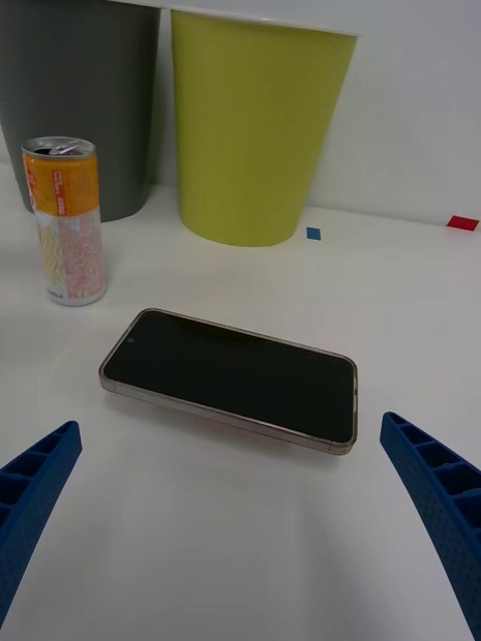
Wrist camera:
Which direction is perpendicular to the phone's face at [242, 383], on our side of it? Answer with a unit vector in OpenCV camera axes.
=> (0.13, -0.78, -0.61)
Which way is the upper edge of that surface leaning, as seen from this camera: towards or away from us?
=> away
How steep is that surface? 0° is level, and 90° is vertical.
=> 1°
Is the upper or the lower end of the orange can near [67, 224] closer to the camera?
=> the upper end
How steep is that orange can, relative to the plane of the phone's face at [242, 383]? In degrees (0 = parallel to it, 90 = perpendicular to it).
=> 89°
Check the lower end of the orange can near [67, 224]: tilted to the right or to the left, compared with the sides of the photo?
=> right
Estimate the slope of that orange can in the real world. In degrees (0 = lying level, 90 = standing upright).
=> 89°
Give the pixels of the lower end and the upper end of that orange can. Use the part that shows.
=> [79, 305] and [55, 136]
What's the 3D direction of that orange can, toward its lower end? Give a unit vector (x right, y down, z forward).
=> (-0.11, 0.79, 0.60)
